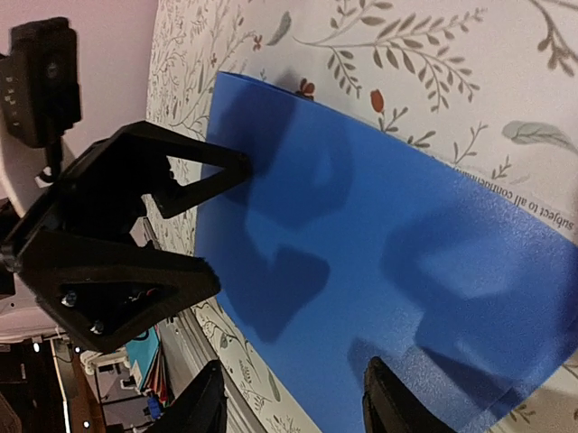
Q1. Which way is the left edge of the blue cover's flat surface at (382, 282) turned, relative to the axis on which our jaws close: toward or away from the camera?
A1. Away

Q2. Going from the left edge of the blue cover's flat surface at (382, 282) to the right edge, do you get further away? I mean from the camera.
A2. No

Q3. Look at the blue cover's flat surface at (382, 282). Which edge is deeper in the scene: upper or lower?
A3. Lower

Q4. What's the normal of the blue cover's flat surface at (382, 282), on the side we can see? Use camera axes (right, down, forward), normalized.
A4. (-0.80, 0.10, -0.60)

